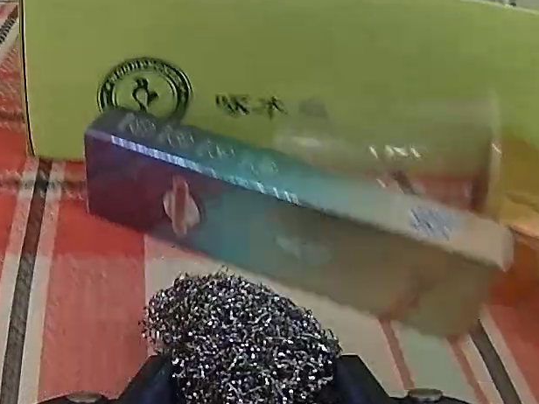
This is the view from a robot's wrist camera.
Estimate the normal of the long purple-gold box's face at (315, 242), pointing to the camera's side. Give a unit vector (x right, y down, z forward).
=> x=-0.32, y=0.52, z=-0.79
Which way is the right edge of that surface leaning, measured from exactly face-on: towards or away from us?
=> towards us
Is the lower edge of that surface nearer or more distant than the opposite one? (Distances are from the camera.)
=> more distant
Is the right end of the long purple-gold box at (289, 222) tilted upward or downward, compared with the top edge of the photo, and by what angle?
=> downward by 19 degrees
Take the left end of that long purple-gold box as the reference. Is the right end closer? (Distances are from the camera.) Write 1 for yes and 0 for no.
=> 1
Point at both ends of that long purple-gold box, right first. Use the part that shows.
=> (498, 295) and (80, 149)
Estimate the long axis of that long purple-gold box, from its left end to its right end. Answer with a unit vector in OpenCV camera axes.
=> x=0.93, y=0.32, z=-0.17
